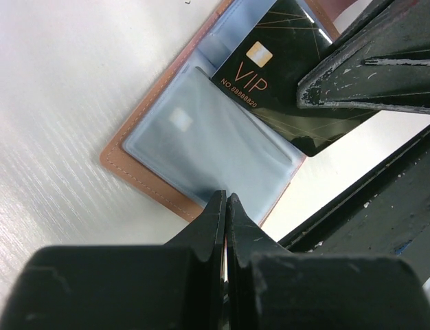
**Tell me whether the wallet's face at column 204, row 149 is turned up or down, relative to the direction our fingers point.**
up

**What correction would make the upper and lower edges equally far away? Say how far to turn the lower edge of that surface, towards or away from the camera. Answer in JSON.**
{"turn": "towards", "degrees": 7}

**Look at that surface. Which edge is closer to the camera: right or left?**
the left edge

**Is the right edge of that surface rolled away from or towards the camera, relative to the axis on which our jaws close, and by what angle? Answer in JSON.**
{"direction": "away", "degrees": 20}

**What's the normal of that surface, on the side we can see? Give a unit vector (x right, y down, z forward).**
(0.30, 0.17, -0.94)

